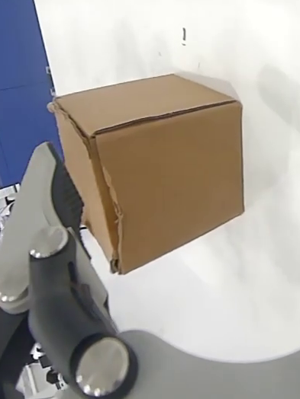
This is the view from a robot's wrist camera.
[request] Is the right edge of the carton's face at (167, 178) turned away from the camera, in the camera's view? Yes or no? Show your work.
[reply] Normal (right, down, forward): [0.42, 0.42, -0.81]
Result: yes
